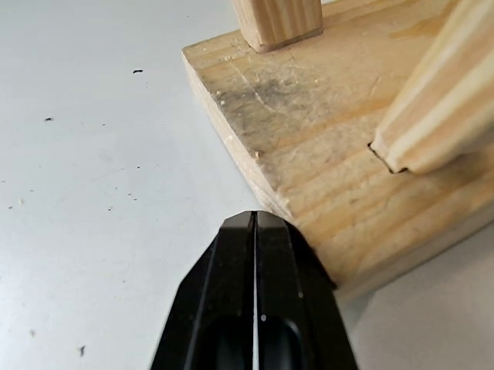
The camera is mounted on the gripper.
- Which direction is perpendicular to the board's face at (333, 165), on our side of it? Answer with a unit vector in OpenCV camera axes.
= (-0.11, -0.53, -0.84)
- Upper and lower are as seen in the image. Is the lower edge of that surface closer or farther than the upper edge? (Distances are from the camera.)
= Closer
